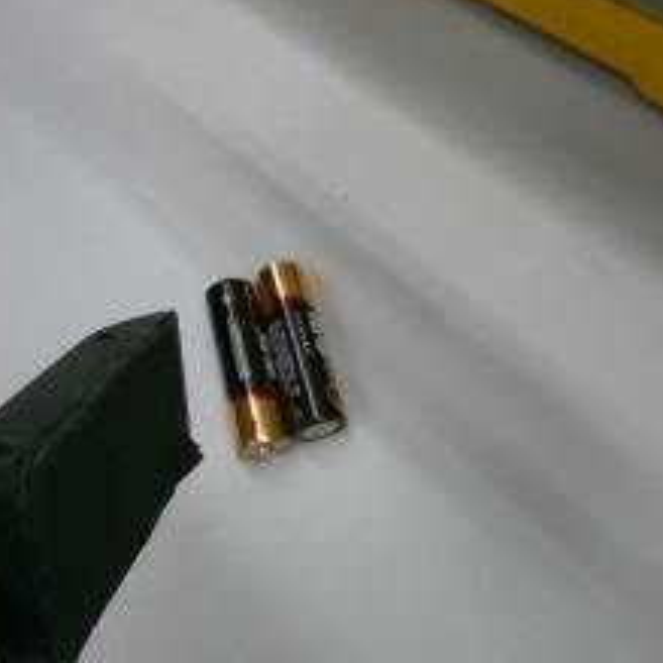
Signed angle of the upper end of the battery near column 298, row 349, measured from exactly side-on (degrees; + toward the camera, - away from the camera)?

-25

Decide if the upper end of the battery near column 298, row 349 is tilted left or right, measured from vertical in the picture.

Left.

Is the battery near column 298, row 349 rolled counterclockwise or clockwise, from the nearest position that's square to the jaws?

Counterclockwise.

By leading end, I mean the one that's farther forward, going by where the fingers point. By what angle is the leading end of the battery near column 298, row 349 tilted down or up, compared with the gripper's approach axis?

45° up.

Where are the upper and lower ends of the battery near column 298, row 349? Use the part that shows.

column 272, row 264 and column 325, row 435

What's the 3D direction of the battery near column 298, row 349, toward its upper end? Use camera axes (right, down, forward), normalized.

[-0.29, -0.86, 0.42]

